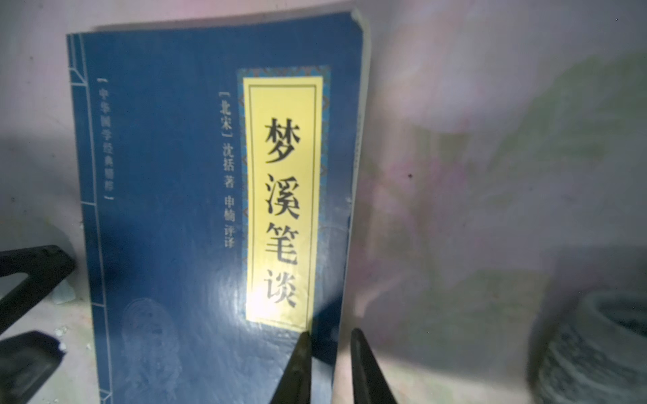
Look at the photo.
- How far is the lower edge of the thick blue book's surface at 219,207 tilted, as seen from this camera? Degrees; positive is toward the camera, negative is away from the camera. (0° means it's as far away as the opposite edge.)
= -12
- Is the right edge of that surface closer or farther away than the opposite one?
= Closer
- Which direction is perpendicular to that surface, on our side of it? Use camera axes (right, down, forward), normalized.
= [-0.23, 0.15, -0.96]
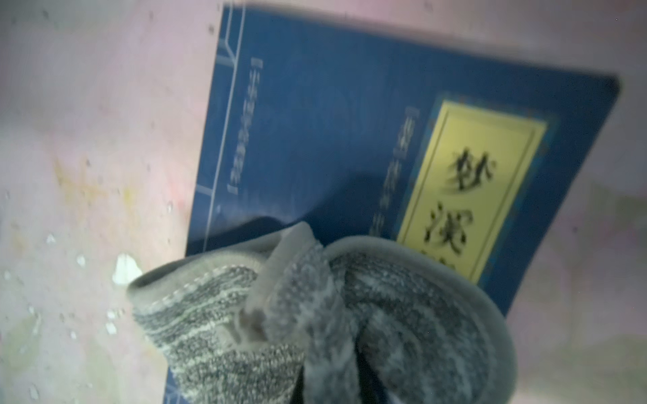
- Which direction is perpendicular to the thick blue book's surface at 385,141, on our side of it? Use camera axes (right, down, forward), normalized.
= [-0.16, 0.05, -0.99]
